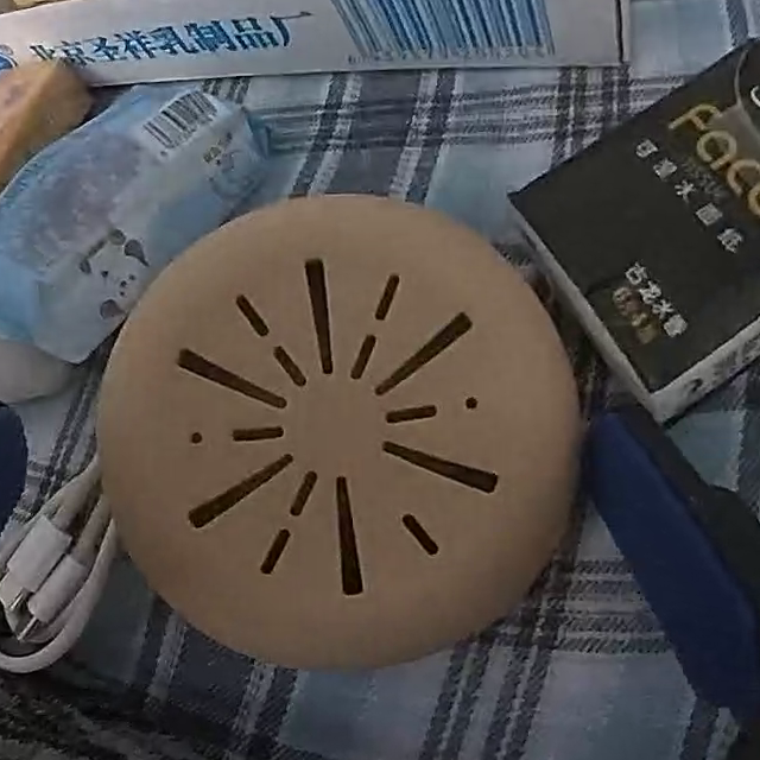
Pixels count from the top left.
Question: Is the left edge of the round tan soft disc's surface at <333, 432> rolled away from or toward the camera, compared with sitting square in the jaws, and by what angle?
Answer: Away from the camera by 12 degrees

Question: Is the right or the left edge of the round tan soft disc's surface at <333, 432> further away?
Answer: The left edge

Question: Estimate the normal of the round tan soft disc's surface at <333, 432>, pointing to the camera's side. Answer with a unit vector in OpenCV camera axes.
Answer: [-0.10, -0.19, -0.98]

